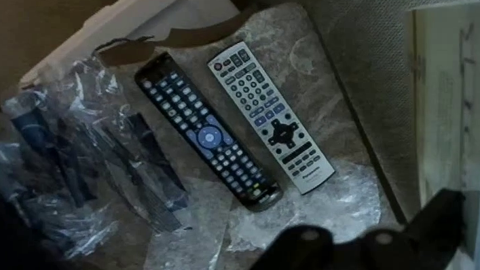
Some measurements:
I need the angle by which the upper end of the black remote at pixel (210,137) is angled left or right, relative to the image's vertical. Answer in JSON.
{"direction": "left", "degrees": 39}
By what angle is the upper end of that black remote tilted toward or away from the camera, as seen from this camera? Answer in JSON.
{"direction": "toward", "degrees": 6}
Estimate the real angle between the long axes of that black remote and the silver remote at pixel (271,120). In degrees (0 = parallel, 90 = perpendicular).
6 degrees
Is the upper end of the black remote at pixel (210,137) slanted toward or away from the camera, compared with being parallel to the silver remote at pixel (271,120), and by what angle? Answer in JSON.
{"direction": "toward", "degrees": 6}
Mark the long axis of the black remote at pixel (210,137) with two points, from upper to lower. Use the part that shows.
(148,62) and (268,207)
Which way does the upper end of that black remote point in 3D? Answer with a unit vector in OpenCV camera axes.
[-0.61, -0.78, -0.14]
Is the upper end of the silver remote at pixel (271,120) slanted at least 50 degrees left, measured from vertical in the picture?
no
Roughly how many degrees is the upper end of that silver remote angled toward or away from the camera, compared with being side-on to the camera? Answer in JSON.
{"direction": "toward", "degrees": 3}
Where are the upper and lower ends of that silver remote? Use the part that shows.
(223,51) and (317,186)
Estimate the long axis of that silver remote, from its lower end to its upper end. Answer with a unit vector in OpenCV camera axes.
[-0.57, -0.82, -0.04]
